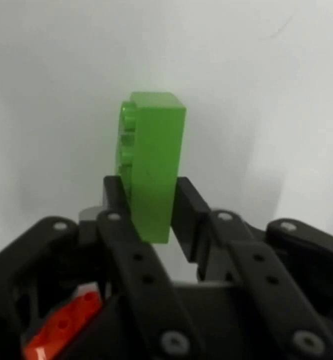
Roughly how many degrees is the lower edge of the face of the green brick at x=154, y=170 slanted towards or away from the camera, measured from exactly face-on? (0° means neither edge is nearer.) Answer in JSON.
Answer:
{"direction": "away", "degrees": 21}
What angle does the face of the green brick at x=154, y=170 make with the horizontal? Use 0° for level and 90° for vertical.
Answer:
3 deg
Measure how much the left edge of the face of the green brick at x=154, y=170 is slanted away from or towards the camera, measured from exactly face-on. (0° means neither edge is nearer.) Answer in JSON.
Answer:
{"direction": "towards", "degrees": 10}
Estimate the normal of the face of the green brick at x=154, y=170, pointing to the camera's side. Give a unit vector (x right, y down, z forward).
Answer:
(0.19, 0.38, -0.90)
